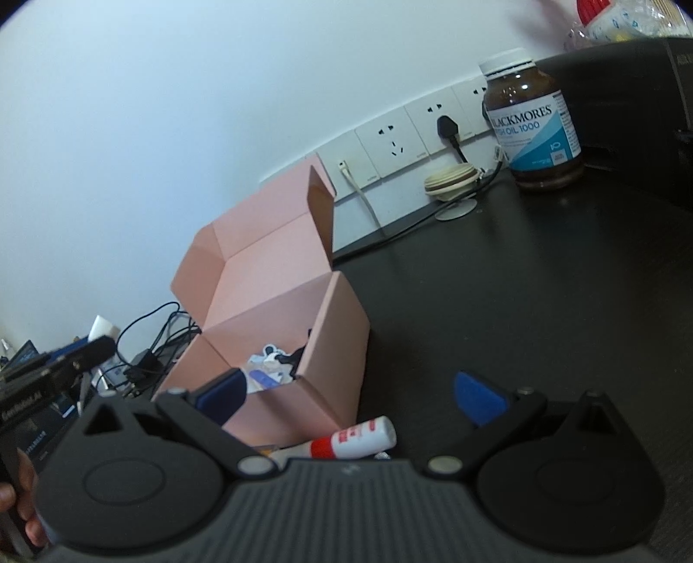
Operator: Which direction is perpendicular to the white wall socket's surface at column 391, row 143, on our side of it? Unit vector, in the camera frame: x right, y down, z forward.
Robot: (-0.04, 0.38, -0.93)
